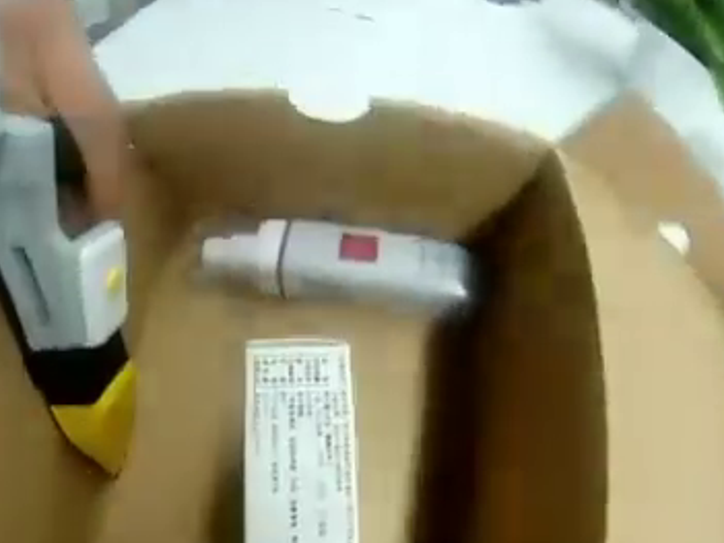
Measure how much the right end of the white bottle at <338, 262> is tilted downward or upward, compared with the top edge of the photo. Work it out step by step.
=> Ends: right <473, 280>; left <202, 259>
Result: 5 degrees down
